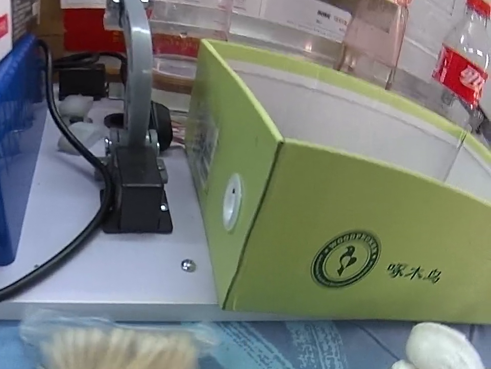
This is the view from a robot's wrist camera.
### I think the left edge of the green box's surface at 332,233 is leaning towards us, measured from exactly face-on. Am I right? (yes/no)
Yes.

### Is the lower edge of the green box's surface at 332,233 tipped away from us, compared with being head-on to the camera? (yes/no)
Yes.

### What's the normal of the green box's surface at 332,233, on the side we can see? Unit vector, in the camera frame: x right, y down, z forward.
(0.23, 0.55, -0.80)

